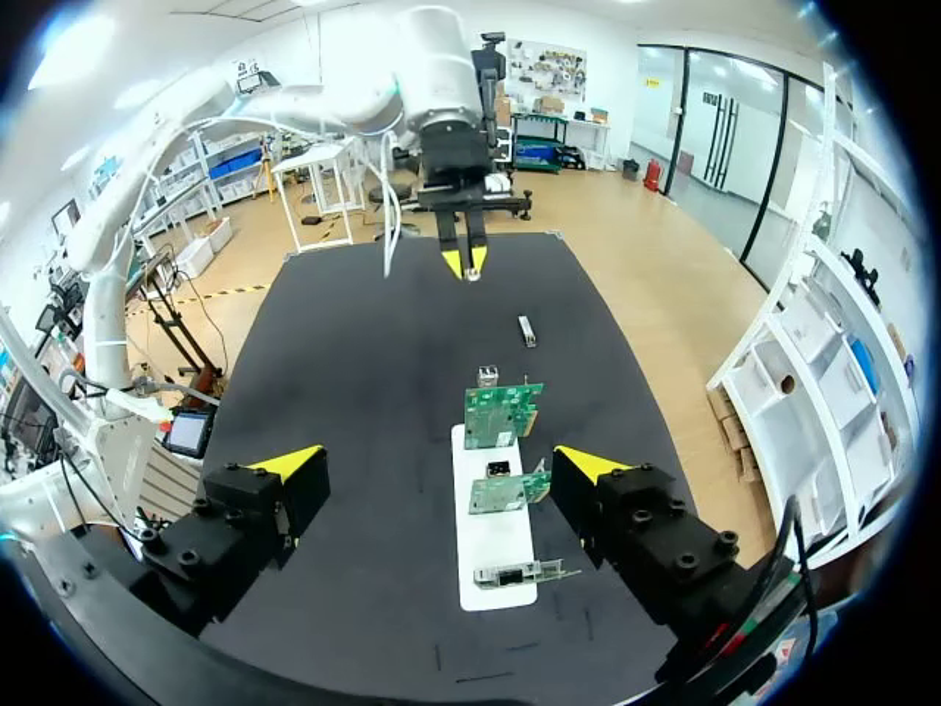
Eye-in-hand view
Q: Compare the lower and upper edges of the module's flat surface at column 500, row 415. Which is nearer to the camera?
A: upper
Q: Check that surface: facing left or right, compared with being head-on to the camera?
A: right
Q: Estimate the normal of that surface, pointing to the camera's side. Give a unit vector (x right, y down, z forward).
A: x=0.09, y=0.76, z=-0.65
